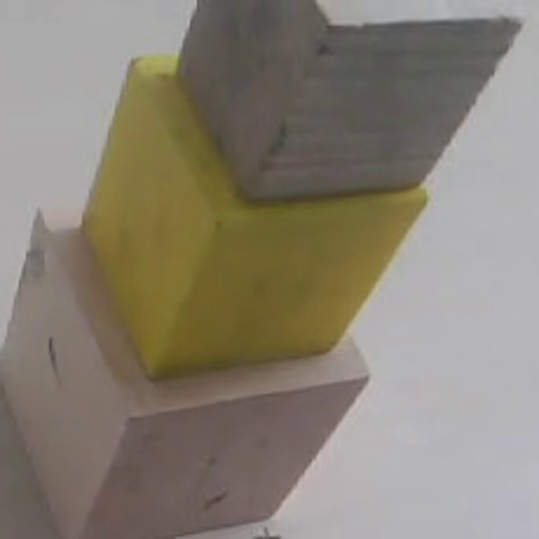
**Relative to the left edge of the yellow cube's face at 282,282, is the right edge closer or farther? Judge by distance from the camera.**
farther

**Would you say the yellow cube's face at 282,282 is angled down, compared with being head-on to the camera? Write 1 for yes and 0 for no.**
1

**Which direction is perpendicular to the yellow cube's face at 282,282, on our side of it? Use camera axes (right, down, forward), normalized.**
(0.41, 0.73, -0.55)

